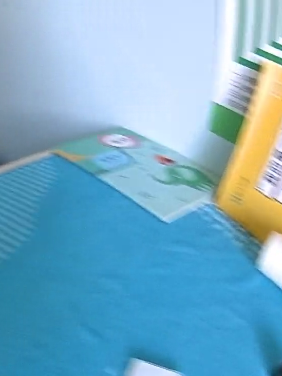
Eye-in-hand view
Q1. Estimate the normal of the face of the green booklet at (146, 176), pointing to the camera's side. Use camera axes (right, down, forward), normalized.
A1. x=0.12, y=-0.84, z=-0.53

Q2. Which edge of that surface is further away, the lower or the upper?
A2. upper

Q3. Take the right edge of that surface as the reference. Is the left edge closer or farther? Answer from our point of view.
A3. closer

